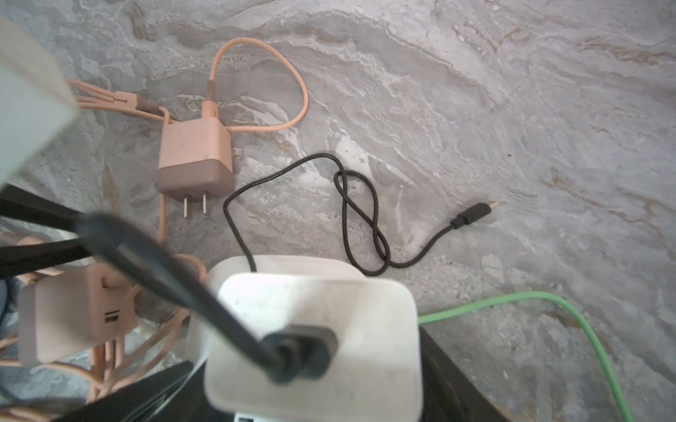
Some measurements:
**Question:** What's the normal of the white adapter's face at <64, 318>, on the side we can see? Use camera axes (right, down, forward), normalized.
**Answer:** [0.02, -0.20, -0.98]

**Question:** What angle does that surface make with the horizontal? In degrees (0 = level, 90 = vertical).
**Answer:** 4 degrees

